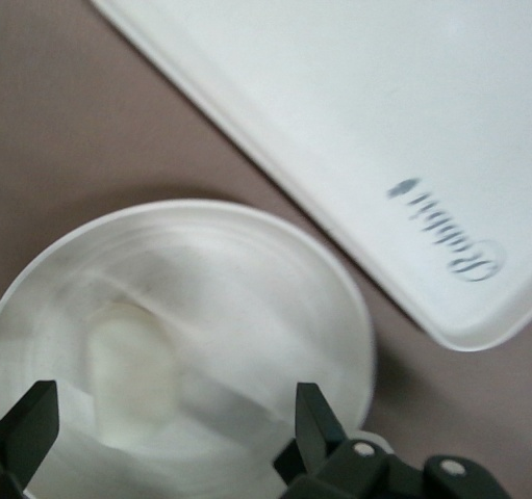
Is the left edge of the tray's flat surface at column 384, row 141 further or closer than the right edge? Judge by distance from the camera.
Closer.
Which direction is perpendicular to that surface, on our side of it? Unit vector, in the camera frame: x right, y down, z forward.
x=0.27, y=0.27, z=-0.92
